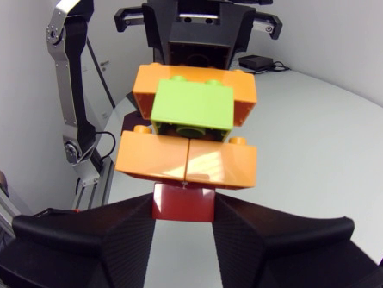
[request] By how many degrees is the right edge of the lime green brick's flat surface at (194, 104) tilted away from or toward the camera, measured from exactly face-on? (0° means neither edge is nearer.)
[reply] 0°.
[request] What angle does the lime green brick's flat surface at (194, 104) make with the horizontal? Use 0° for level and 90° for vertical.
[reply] 50°.
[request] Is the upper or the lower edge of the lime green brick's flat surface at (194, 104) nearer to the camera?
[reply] Lower.
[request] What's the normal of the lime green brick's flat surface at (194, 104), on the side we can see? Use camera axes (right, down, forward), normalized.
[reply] x=-0.01, y=-0.17, z=-0.99
